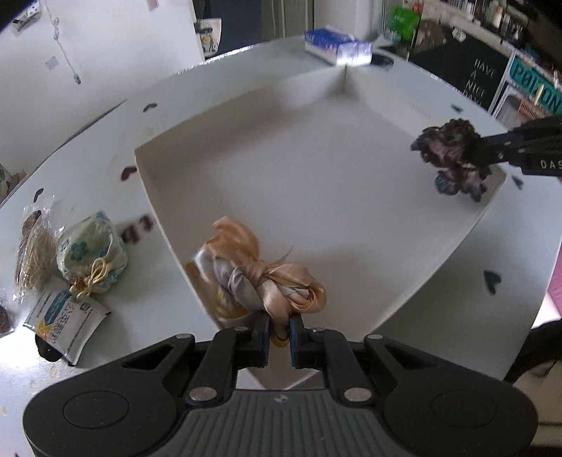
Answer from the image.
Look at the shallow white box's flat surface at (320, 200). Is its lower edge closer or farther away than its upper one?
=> Closer.
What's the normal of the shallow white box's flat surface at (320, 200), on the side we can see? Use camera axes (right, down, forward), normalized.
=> [-0.04, -0.52, -0.85]
